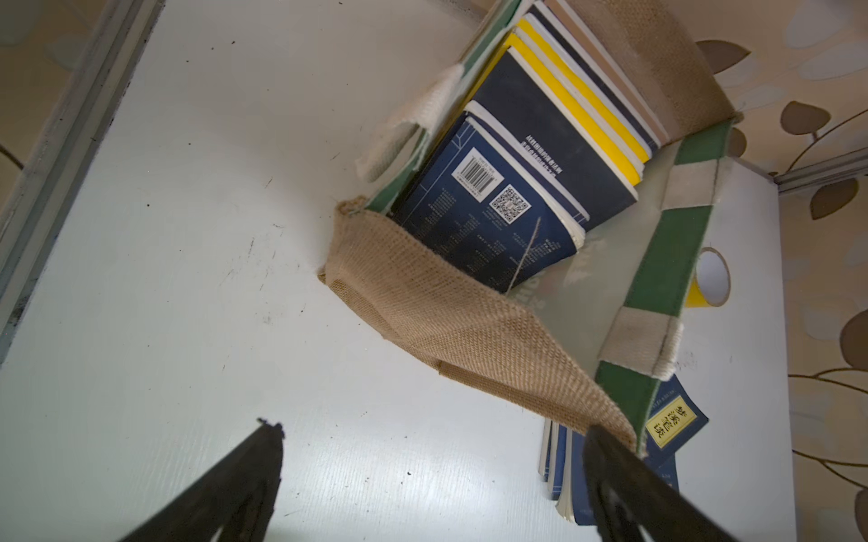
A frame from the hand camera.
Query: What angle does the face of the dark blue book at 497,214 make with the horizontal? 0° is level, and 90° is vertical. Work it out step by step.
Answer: Normal (right, down, forward): (-0.21, 0.59, -0.78)
Up: (0.32, -0.14, -0.94)
Result: 55°.
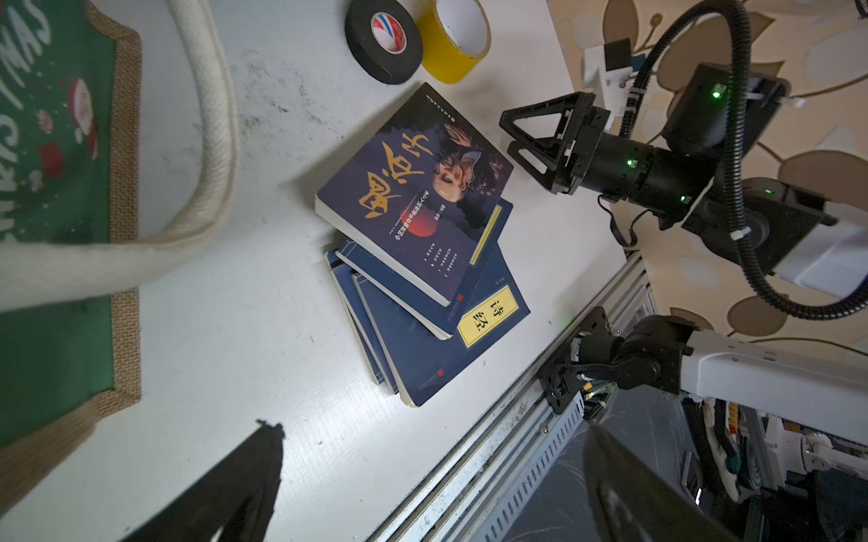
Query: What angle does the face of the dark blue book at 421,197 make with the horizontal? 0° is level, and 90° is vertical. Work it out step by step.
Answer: Normal (right, down, forward): (0.42, -0.32, -0.85)
Up: (0.54, -0.11, -0.83)
Result: 14°.
